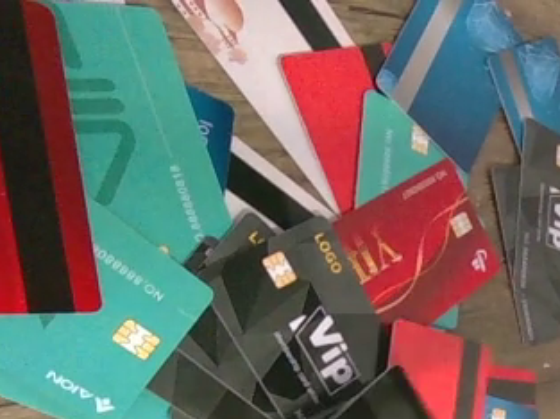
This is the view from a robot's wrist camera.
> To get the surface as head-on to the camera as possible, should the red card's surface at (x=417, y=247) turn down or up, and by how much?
turn it down by 13 degrees
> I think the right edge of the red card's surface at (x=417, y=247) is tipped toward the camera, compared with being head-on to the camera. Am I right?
no
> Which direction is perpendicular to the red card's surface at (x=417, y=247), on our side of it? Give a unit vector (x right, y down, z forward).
(0.46, -0.22, -0.86)
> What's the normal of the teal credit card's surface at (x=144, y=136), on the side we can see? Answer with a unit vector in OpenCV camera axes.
(0.45, -0.22, -0.87)
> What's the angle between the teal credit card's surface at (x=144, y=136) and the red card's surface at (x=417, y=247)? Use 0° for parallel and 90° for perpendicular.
1 degree
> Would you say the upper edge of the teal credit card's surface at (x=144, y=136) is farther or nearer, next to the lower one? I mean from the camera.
farther
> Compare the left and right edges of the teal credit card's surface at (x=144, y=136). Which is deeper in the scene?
the right edge
